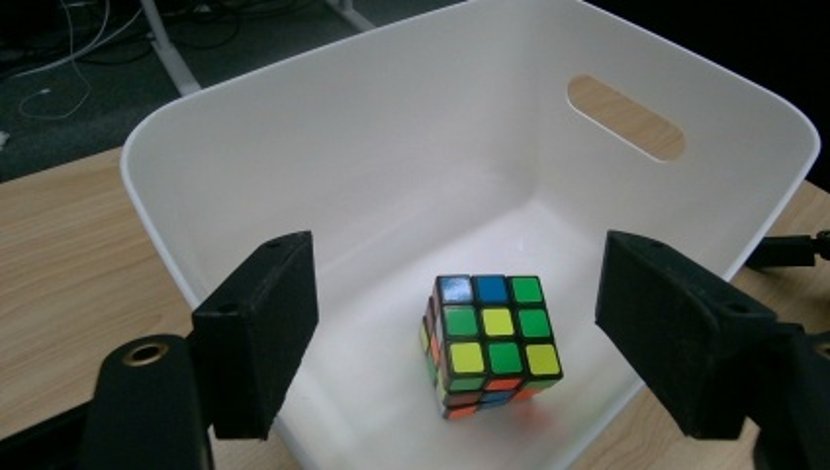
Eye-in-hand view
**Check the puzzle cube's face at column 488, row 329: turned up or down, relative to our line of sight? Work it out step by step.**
Normal (right, down, forward): x=0.10, y=-0.59, z=-0.80
Result: up

